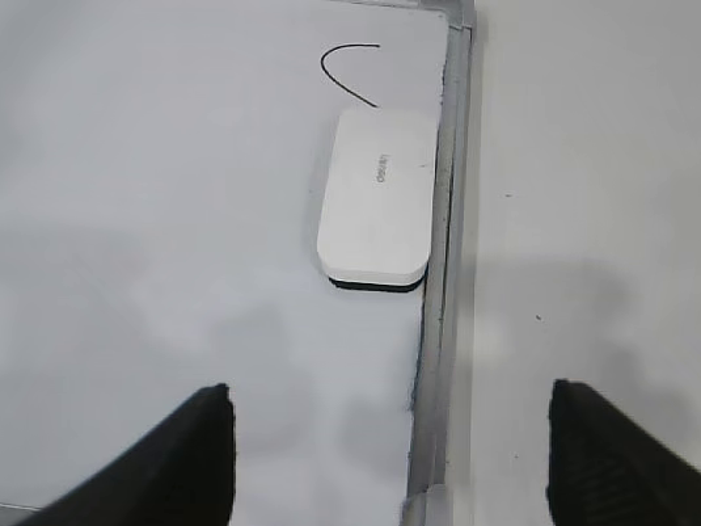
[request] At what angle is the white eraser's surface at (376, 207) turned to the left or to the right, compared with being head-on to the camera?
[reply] to the left by 3°
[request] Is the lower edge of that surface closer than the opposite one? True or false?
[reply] true
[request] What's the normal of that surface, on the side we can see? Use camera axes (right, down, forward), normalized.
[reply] x=-0.07, y=-0.58, z=-0.81
